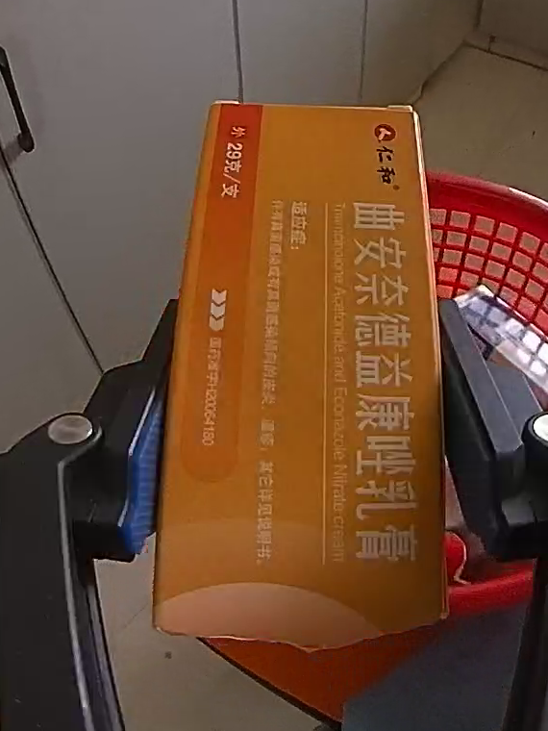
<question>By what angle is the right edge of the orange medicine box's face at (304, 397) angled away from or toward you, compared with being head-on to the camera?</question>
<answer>3 deg away</answer>
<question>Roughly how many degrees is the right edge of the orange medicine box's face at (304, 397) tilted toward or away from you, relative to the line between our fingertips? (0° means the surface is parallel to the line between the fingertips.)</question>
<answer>3 deg away</answer>
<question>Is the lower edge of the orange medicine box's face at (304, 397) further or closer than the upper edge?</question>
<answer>closer</answer>
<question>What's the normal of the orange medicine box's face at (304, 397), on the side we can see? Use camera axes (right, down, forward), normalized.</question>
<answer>(0.01, -0.31, -0.95)</answer>
